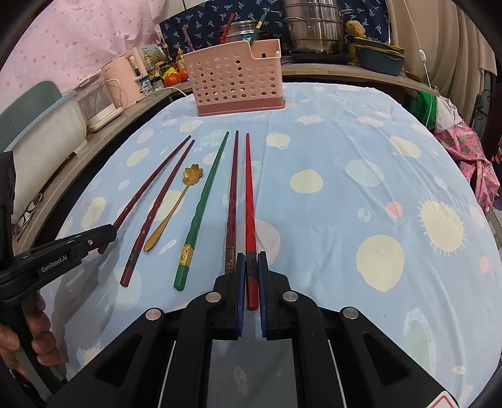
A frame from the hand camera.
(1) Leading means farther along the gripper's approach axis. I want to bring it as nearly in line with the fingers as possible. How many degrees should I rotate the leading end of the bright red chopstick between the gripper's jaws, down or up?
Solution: turn it down by 28 degrees
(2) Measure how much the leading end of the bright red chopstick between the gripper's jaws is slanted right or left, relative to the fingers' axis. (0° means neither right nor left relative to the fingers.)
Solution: left by 2 degrees
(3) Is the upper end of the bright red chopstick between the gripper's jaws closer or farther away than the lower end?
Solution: farther away
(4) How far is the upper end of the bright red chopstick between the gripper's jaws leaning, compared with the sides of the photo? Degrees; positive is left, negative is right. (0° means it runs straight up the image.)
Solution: 2
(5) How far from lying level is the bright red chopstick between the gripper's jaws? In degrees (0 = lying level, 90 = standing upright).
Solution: 7 degrees
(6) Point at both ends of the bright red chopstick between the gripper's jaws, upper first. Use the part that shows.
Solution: column 247, row 133 and column 253, row 310
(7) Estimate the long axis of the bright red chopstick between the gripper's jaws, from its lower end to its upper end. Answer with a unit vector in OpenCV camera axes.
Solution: [-0.03, -0.65, 0.76]
